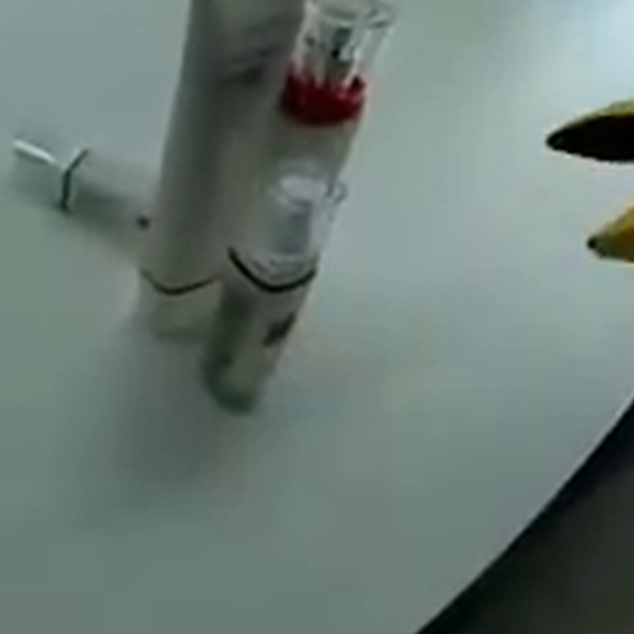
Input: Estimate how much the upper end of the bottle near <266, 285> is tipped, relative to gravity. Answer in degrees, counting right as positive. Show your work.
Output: Ends: upper <311, 165>; lower <219, 404>
Axis, lower to upper (right, down, forward): (0.31, -0.70, -0.64)
Up: (0.29, -0.65, -0.70)
Result: 0
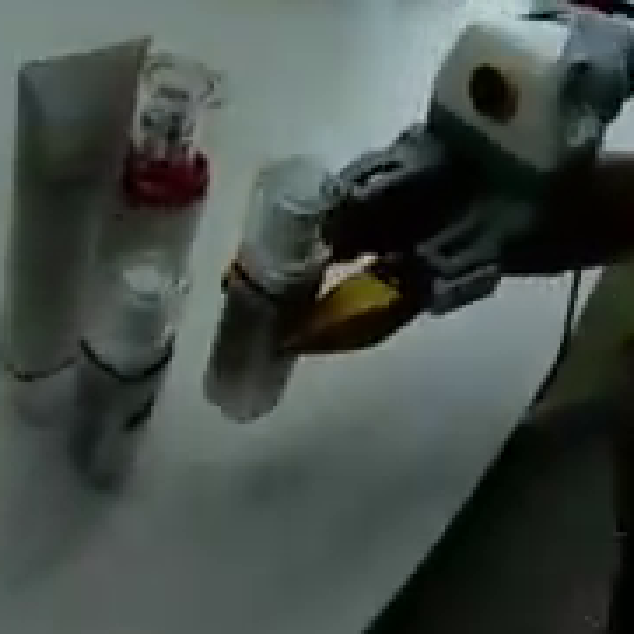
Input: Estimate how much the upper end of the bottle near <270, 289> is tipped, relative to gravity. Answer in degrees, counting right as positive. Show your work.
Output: Ends: upper <300, 157>; lower <236, 419>
Axis, lower to upper (right, down, forward): (0.21, -0.74, -0.64)
Up: (0.32, -0.70, -0.64)
Result: -7
